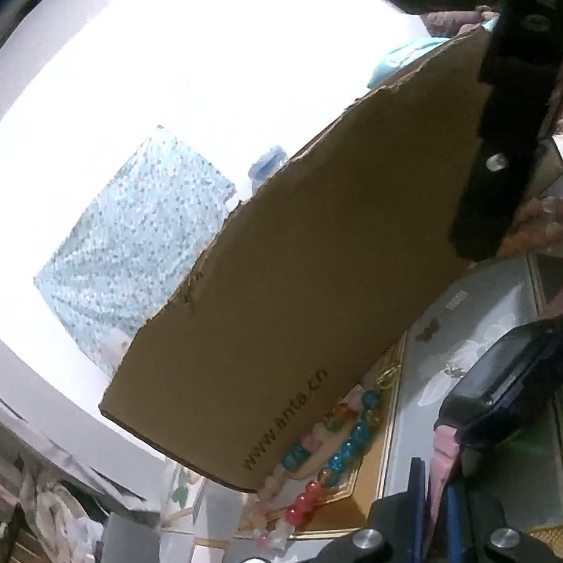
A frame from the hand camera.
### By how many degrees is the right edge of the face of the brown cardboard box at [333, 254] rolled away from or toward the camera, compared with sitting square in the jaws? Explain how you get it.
Normal (right, down, forward): x=0.14, y=0.37, z=-0.92
Line between the fingertips: x=0.92, y=-0.05, z=-0.40
Result: 28 degrees away

